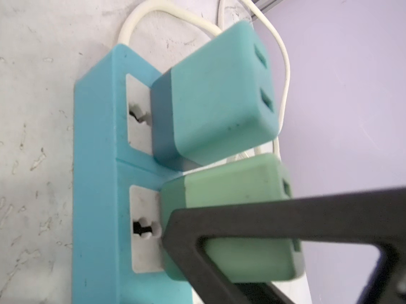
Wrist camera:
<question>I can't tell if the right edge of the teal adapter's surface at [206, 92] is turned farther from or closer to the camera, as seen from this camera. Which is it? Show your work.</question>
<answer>Normal (right, down, forward): (-0.44, -0.28, -0.85)
Result: closer to the camera</answer>
